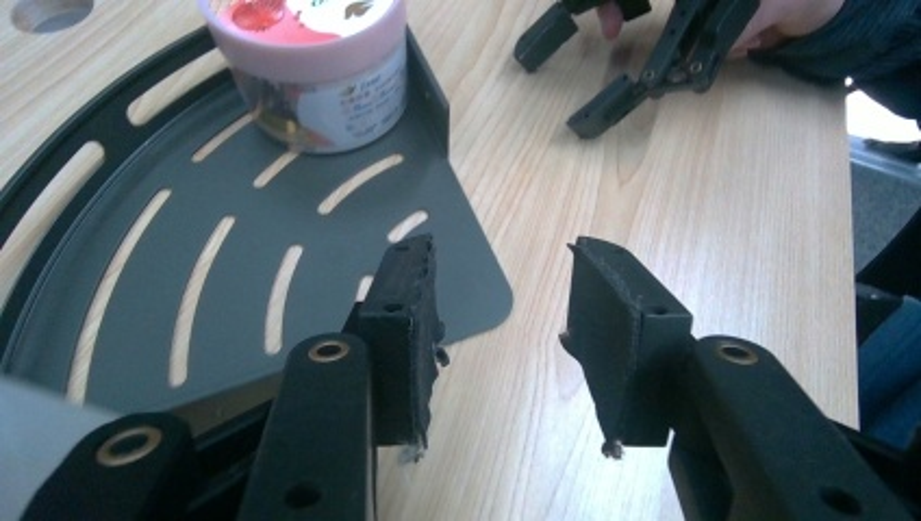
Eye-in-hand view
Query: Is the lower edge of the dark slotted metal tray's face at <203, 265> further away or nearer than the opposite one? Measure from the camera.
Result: nearer
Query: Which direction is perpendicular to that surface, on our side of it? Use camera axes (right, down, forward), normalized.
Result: (0.05, -0.47, -0.88)
